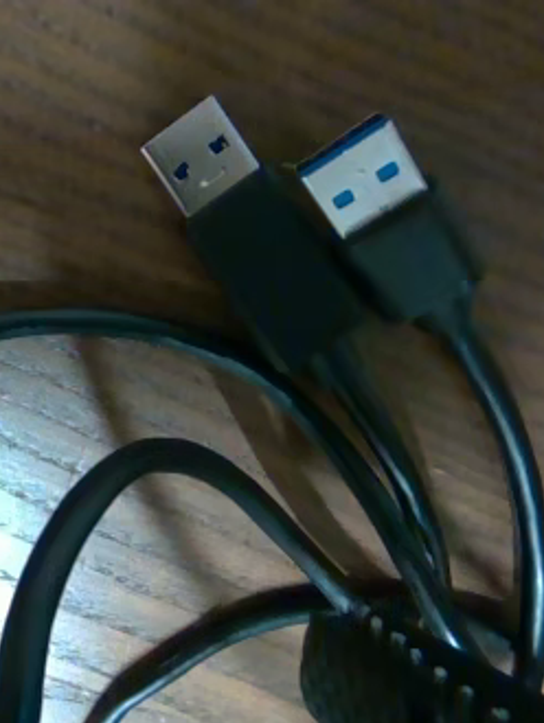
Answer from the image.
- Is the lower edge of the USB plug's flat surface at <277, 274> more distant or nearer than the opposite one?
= More distant
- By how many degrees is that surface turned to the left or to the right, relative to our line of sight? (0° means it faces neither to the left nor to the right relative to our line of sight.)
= To the right by 15°
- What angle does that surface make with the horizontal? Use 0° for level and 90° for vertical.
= 6°
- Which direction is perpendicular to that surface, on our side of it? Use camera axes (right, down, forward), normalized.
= [0.24, 0.29, -0.93]
